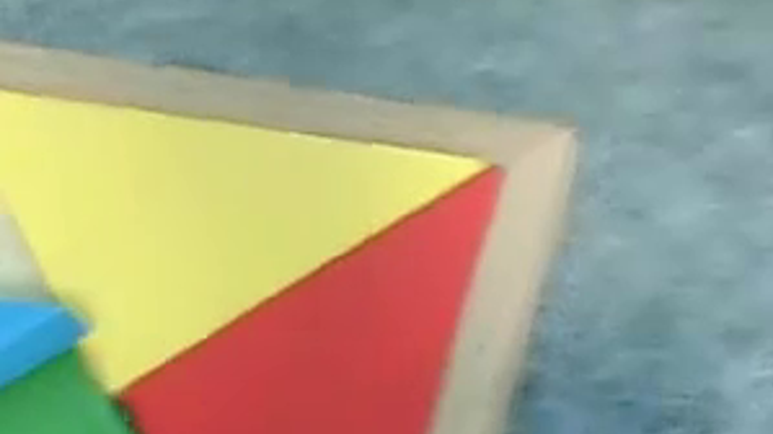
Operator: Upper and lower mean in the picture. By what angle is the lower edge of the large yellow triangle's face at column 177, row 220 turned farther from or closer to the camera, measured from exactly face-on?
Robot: 26 degrees closer
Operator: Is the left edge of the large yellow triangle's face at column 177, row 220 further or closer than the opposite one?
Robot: further
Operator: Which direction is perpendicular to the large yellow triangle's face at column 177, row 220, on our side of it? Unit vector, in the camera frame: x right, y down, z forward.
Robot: (-0.33, -0.40, -0.85)
